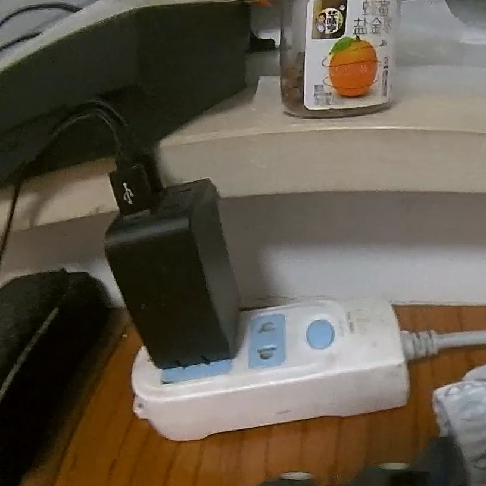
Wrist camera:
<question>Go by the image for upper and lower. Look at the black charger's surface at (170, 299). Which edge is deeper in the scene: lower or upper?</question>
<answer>Lower.</answer>
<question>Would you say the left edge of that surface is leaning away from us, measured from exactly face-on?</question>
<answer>Yes.</answer>
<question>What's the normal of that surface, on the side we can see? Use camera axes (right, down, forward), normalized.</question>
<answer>x=-0.09, y=0.49, z=-0.87</answer>
